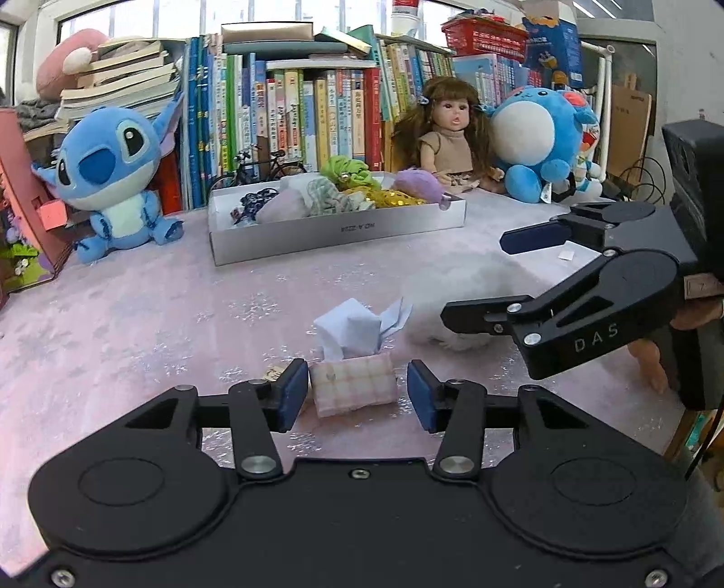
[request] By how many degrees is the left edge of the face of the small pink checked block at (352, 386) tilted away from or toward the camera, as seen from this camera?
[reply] 6° toward.
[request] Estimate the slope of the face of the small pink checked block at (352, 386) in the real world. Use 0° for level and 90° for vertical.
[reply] 50°.
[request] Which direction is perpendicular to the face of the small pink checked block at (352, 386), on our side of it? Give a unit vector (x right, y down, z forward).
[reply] [0.14, -0.15, -0.98]
